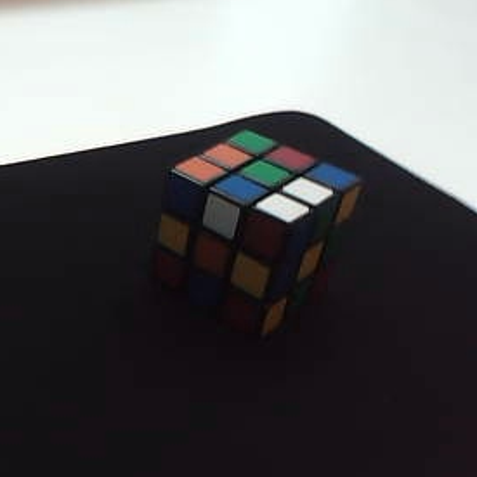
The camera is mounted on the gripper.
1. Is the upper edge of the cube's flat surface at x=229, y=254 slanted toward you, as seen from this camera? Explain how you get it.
Normal (right, down, forward): (-0.53, 0.35, -0.77)
Result: Yep.
